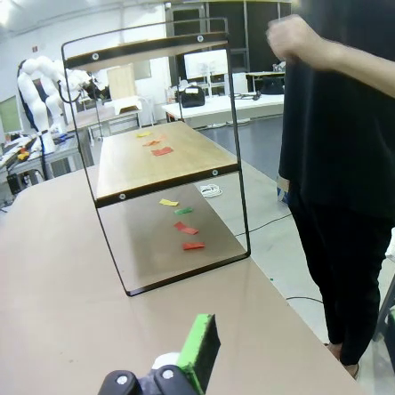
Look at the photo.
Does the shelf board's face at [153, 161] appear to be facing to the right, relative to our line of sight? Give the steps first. Normal (right, down, forward): x=-0.15, y=-0.90, z=-0.41
Result: No
